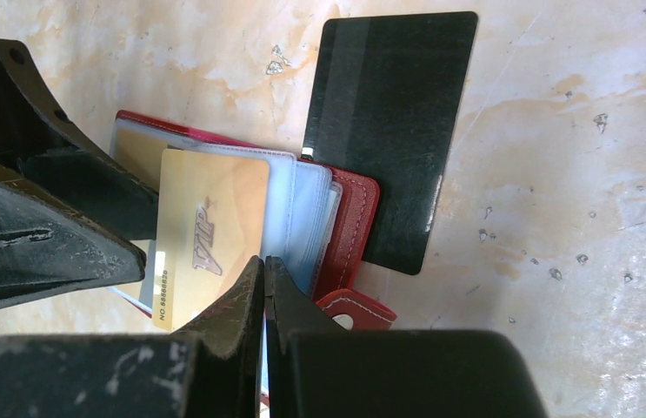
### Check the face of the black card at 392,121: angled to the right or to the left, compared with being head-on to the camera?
Left

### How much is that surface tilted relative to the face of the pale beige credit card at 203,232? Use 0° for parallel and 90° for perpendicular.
9°

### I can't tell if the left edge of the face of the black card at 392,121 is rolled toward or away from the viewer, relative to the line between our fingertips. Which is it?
Away

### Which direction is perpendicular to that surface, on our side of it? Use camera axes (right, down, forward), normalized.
[-0.46, 0.04, -0.89]

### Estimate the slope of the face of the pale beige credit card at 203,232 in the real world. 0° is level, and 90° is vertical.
9°

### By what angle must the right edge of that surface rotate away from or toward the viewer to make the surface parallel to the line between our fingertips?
Turn it 27° away from the viewer

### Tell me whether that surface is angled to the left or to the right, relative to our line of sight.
Left

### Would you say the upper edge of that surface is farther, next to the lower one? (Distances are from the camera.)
Nope

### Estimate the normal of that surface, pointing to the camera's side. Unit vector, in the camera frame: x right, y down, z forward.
[-0.33, 0.10, -0.94]

